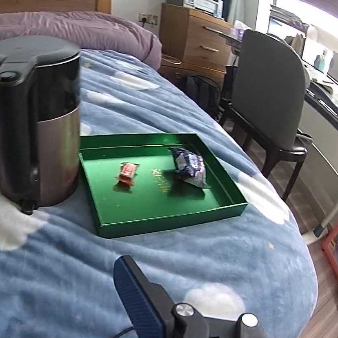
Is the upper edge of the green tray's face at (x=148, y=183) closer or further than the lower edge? further
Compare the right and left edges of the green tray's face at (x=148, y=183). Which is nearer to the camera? left
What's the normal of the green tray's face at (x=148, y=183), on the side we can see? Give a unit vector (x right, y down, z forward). x=0.30, y=-0.75, z=-0.59
